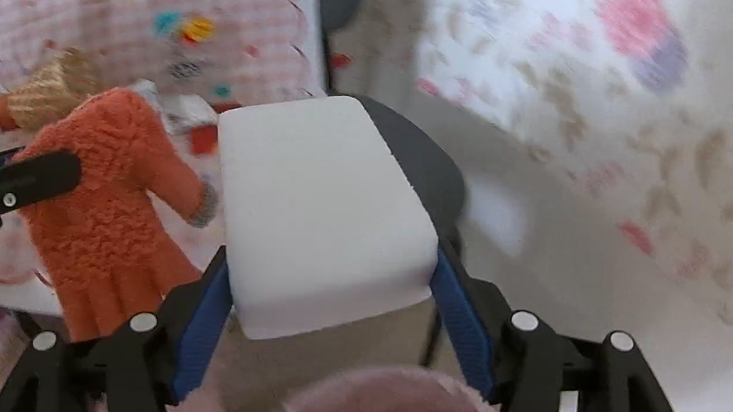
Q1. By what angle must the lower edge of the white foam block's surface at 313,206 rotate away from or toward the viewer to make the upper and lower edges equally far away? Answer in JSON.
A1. {"turn": "away", "degrees": 42}

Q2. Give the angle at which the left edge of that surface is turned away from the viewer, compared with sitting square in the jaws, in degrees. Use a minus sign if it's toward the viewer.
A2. -1

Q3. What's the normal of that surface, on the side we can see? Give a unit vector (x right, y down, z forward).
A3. x=0.09, y=-0.67, z=-0.73

